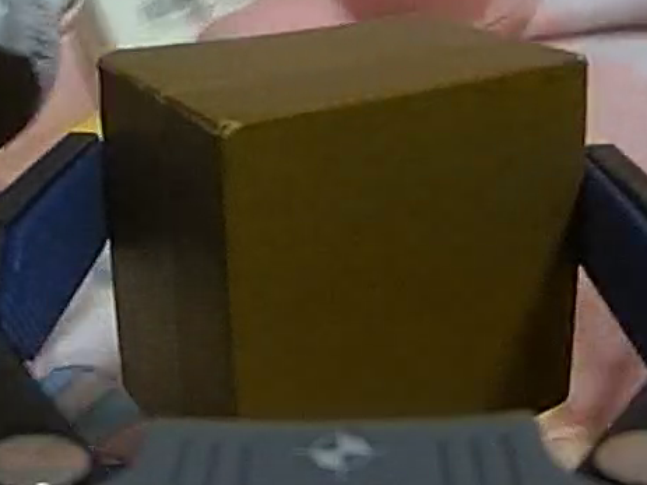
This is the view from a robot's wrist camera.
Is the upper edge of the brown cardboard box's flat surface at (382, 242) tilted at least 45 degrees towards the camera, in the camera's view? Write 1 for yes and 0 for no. 0
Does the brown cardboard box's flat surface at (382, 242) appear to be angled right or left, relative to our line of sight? Right.
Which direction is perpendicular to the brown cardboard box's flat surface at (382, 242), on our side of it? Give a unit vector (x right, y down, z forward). x=0.45, y=0.33, z=-0.83
